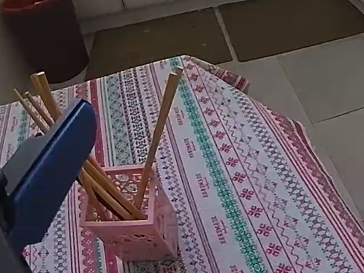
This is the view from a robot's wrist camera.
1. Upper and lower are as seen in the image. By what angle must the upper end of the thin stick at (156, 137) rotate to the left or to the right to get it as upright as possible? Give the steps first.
Ends: upper (177, 67); lower (137, 207)
Axis, lower to upper (right, down, forward): [0.28, -0.89, -0.36]
Up: [-0.21, -0.64, -0.73]
Result: turn it left by 37 deg
